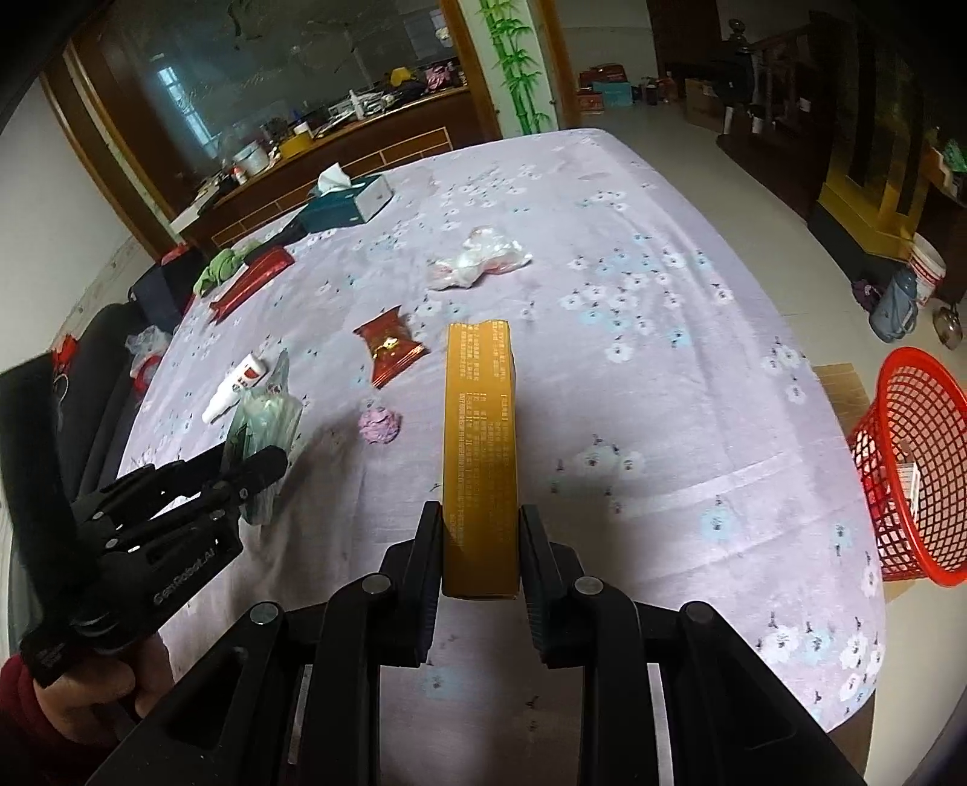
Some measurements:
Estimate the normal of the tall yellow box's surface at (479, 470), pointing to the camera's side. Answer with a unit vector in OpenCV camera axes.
[0.06, -0.47, -0.88]
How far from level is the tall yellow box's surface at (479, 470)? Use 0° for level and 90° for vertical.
20°
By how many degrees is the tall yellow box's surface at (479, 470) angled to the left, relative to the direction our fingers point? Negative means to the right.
-3
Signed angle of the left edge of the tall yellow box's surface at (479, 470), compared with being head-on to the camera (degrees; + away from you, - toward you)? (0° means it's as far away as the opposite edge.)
-3
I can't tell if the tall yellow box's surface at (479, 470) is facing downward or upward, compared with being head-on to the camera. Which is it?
Up
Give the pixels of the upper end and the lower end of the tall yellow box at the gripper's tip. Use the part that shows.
(481, 320) and (480, 598)
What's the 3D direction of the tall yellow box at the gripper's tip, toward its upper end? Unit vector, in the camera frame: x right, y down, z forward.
[0.00, -0.88, 0.47]
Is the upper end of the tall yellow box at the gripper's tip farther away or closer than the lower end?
Farther away
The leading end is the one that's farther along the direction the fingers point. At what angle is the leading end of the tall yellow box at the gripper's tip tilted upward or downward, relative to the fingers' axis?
Up by 51°
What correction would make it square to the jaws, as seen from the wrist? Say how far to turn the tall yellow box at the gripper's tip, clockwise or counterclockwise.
0°
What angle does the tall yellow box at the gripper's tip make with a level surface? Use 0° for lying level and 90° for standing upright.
7°
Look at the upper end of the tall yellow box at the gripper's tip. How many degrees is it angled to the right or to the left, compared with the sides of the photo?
0°
